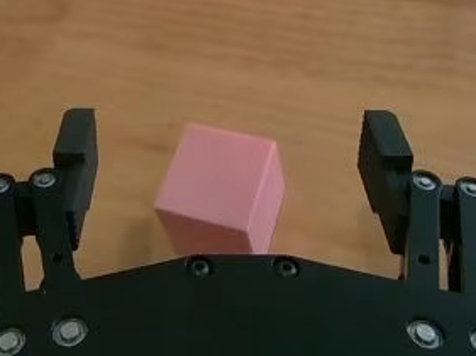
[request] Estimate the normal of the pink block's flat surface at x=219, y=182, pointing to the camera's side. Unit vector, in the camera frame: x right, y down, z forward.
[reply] x=-0.15, y=-0.49, z=-0.86
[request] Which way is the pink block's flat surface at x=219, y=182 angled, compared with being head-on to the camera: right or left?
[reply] left
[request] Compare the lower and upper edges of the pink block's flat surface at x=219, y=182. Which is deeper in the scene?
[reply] the upper edge
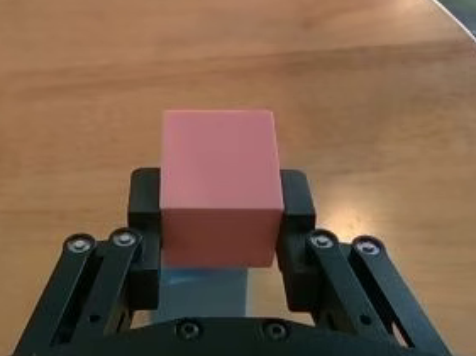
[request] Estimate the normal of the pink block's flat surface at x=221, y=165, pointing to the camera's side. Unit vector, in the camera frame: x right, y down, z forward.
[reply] x=0.06, y=-0.56, z=-0.83
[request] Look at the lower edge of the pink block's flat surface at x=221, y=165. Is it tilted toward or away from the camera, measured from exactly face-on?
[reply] toward the camera
